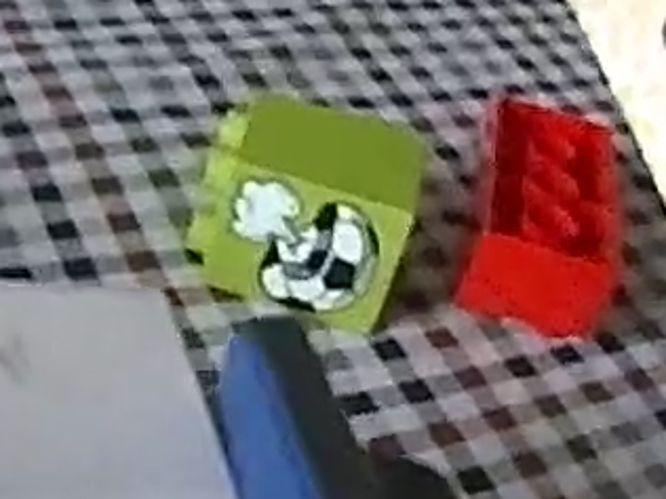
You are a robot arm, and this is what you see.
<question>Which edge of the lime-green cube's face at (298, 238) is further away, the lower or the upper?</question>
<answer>lower</answer>
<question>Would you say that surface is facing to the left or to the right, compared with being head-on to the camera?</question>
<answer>left</answer>
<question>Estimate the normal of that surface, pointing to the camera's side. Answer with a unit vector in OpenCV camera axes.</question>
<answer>x=-0.14, y=0.54, z=-0.83</answer>
